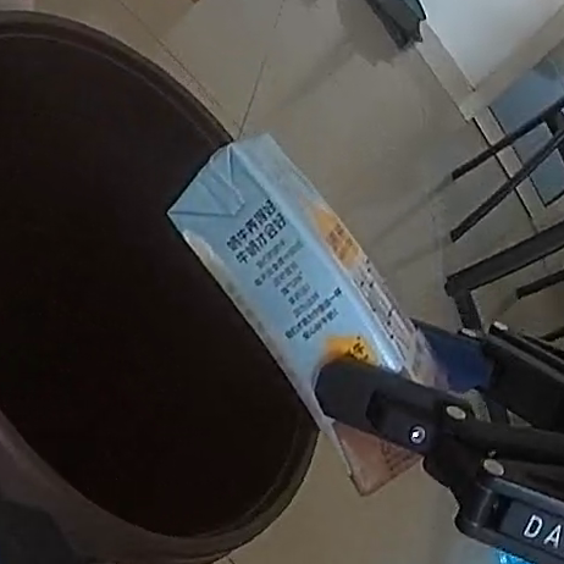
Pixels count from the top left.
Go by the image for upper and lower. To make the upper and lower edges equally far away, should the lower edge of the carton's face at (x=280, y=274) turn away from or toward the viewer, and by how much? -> turn it toward the viewer by 7°
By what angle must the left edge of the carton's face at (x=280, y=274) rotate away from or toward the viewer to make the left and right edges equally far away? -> turn it toward the viewer by 2°
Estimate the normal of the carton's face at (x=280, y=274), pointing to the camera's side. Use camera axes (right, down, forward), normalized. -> x=-0.03, y=0.13, z=-0.99
